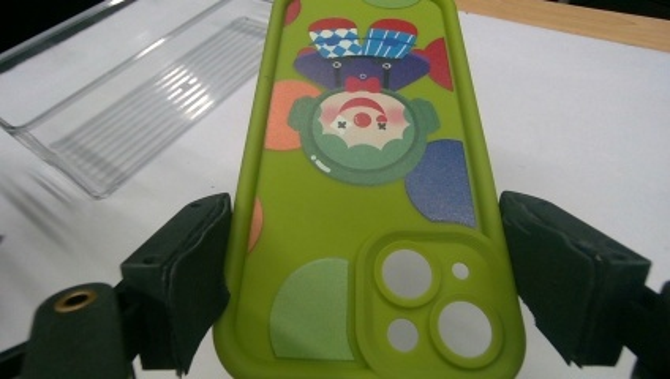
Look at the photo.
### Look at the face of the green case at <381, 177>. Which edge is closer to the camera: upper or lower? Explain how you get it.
Normal (right, down, forward): (-0.04, -0.43, -0.90)
Result: Lower.

